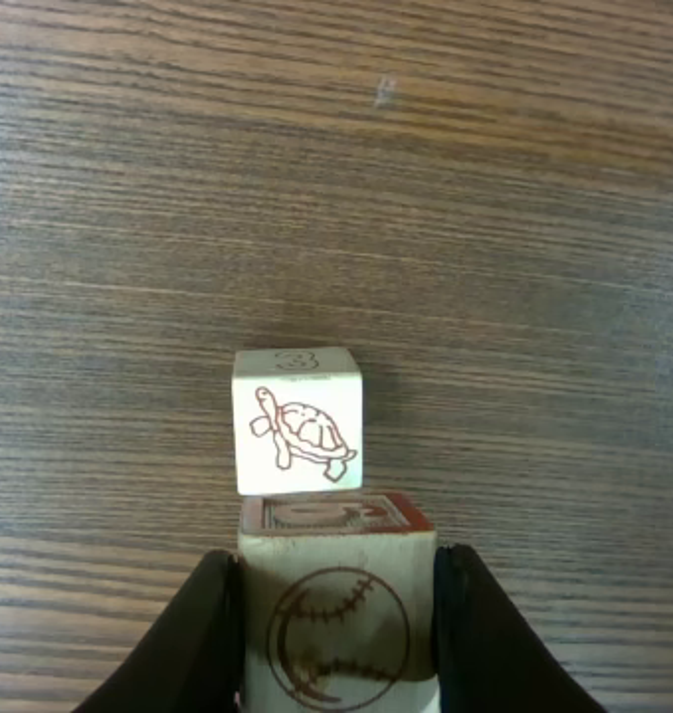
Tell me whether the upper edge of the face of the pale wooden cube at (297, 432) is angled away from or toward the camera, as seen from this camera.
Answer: toward
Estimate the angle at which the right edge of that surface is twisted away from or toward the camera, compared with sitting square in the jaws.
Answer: away by 6°
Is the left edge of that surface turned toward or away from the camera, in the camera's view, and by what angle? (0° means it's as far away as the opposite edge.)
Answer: toward by 2°
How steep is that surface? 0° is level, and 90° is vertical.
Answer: 3°
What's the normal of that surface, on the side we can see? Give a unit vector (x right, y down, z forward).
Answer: (0.09, 0.18, -0.98)
